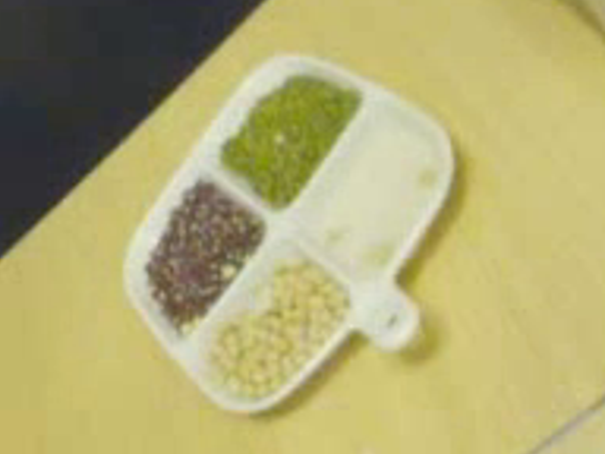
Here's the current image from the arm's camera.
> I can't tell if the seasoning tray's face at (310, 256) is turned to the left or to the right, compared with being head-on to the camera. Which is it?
to the left
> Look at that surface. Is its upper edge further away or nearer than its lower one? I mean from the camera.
further away
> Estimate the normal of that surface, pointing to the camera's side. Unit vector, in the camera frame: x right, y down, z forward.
x=-0.59, y=-0.47, z=-0.66
